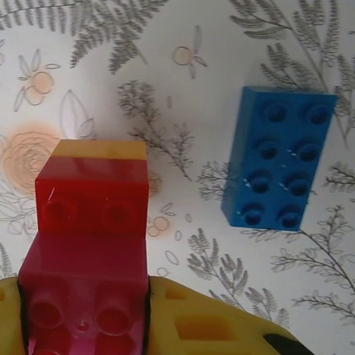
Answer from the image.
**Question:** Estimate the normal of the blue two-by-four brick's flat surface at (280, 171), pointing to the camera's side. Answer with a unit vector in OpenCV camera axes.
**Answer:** (0.06, 0.36, -0.93)

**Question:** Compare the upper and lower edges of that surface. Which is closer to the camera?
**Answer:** Upper

